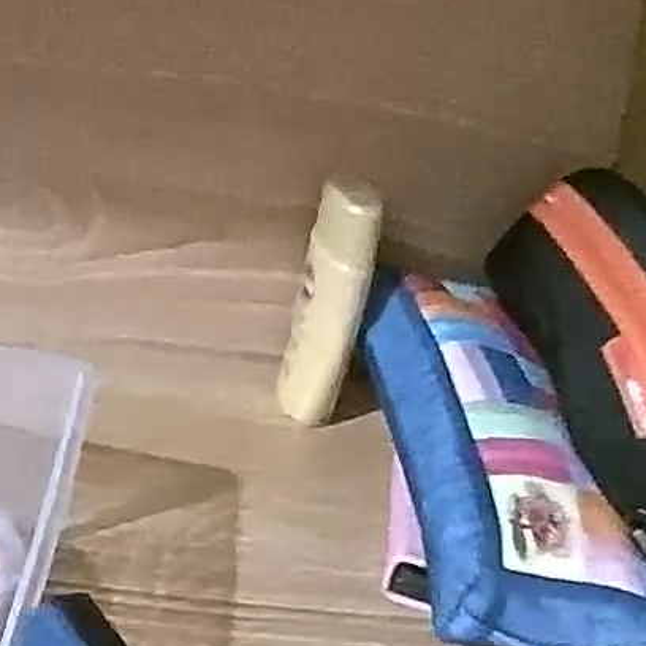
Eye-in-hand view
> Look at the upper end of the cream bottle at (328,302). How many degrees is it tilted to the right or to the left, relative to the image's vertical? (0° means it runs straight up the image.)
14° to the right
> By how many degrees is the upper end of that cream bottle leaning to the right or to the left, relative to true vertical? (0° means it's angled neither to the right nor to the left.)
0°
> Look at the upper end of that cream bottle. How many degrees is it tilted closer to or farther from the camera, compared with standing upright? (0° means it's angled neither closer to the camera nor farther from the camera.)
1° closer to the camera
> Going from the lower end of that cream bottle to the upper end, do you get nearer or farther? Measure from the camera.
Nearer
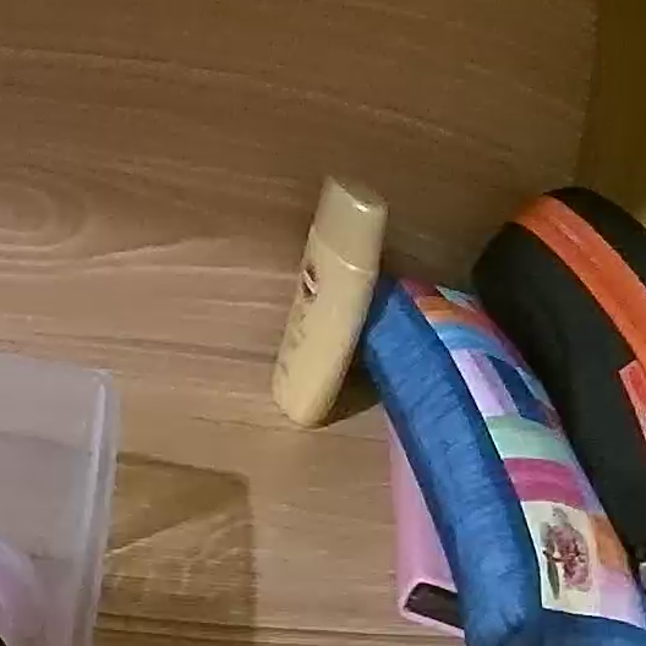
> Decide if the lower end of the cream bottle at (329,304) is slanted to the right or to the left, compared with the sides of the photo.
To the left
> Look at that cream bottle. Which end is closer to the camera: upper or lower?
The upper end
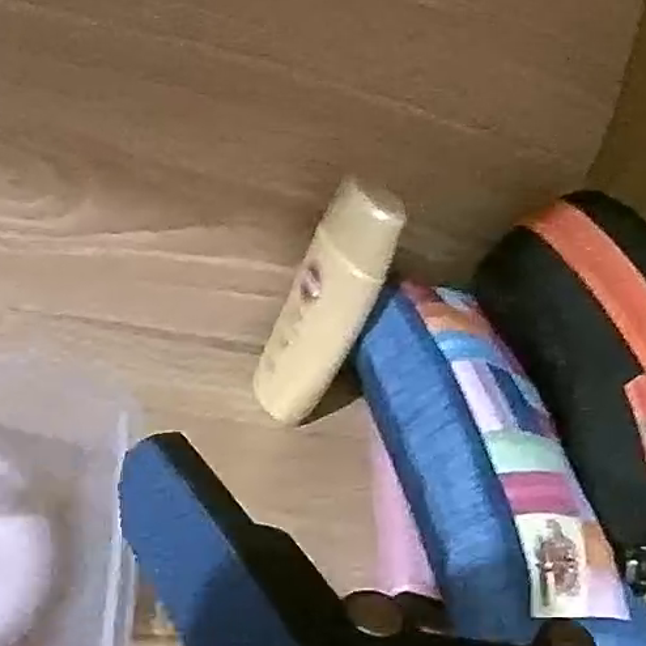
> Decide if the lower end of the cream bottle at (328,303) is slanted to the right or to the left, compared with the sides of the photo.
To the left
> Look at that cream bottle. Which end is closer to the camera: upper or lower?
The upper end
